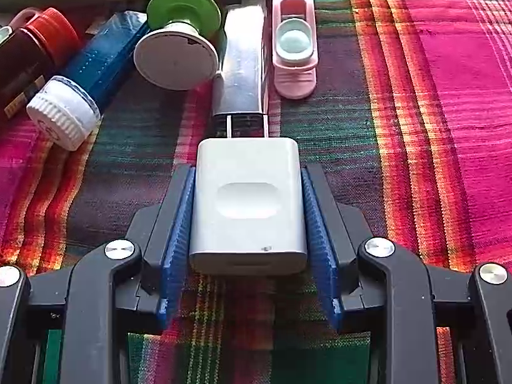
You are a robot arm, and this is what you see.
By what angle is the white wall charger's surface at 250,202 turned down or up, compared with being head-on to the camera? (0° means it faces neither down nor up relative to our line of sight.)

Up by 25°.

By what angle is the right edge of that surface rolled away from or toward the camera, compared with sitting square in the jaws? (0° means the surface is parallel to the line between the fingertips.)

Toward the camera by 3°.

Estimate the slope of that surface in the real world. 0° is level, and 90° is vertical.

4°.

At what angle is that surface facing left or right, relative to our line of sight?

Left by 2°.

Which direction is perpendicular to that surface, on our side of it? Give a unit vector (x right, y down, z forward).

[-0.02, -0.45, -0.89]

